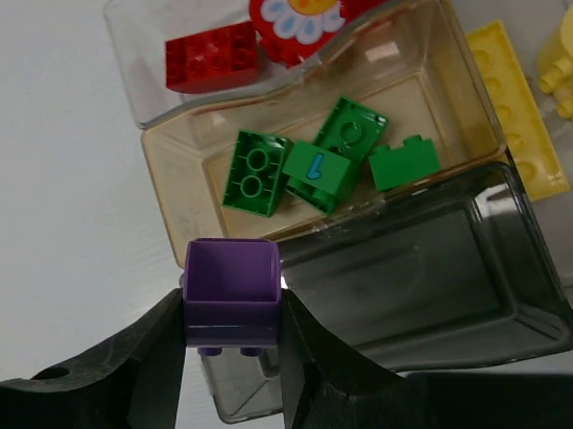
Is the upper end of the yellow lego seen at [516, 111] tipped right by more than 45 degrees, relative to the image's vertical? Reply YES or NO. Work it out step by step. Ends: upper [481, 26]; lower [551, 195]
Result: NO
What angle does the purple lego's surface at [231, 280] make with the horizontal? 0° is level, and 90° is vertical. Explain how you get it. Normal (right, down, forward): x=0.14, y=-0.35, z=-0.92
Up: x=-0.24, y=-0.10, z=-0.96
Result: 27 degrees
